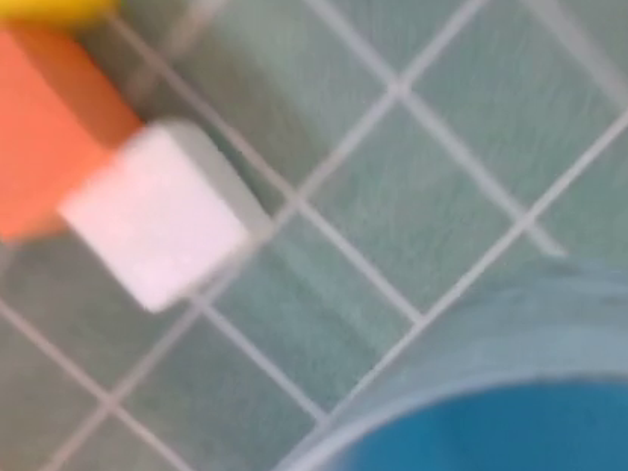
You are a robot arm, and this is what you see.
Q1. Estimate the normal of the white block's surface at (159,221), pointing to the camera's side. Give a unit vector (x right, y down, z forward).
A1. x=-0.02, y=0.19, z=-0.98

